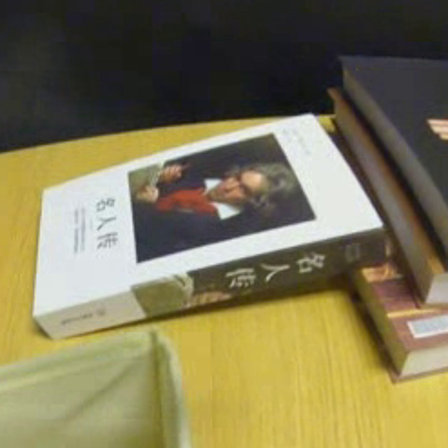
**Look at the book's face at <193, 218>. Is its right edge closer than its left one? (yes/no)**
Yes

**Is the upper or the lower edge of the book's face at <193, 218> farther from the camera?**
The upper edge

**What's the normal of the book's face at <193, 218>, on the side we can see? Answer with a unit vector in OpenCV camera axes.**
(-0.24, -0.70, -0.67)

